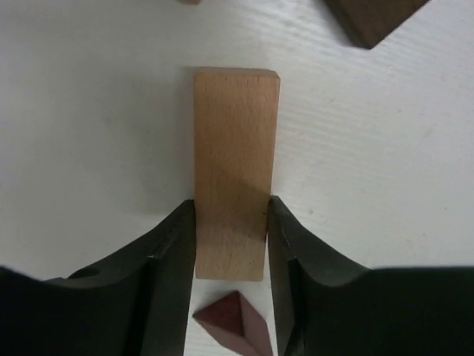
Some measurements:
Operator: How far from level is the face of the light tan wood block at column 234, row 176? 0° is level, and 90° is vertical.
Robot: 5 deg
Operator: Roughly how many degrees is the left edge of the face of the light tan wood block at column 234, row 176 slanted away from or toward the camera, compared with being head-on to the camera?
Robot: 0 deg
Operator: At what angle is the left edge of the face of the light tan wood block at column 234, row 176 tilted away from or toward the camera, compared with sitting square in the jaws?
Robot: 2 deg toward
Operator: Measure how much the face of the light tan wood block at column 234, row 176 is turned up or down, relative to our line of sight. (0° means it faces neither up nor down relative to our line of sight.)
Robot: 26 deg down
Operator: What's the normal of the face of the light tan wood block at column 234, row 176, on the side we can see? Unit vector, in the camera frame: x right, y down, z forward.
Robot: [0.01, 0.44, -0.90]
